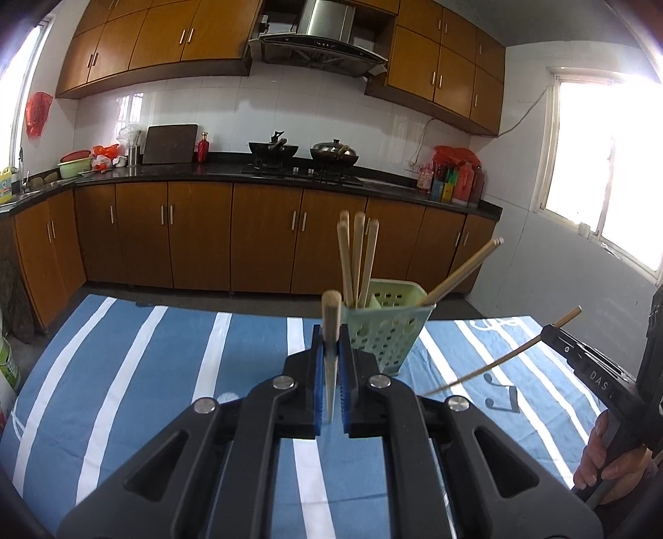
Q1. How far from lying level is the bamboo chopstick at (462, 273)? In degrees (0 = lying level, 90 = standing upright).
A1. 64 deg

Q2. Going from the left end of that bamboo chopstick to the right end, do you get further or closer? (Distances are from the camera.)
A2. closer

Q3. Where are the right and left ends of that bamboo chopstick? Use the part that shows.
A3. (501, 237) and (420, 308)

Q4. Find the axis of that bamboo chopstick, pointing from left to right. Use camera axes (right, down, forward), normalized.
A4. (0.47, -0.61, -0.64)

